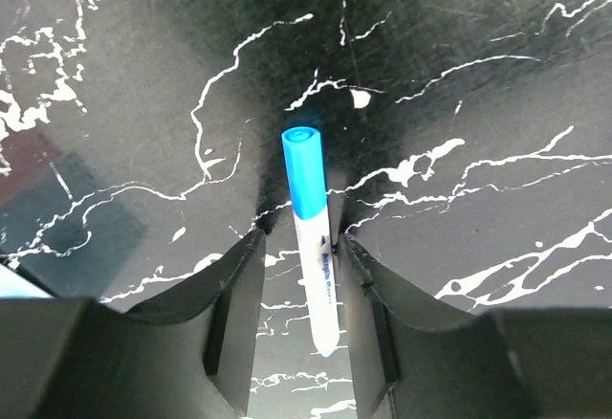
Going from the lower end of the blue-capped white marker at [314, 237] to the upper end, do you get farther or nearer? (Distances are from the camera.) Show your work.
Ends: upper [300, 127]; lower [328, 356]
Axis, lower to upper (right, down, forward): x=-0.10, y=-0.75, z=-0.65
Result: Nearer.
